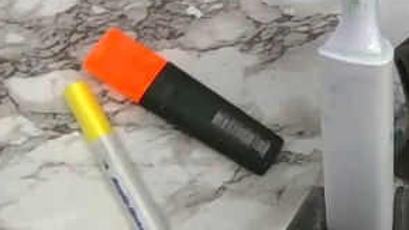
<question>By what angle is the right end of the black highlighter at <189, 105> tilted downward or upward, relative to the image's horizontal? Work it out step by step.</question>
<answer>Ends: right <276, 158>; left <93, 47>
Result: Down by 31°</answer>
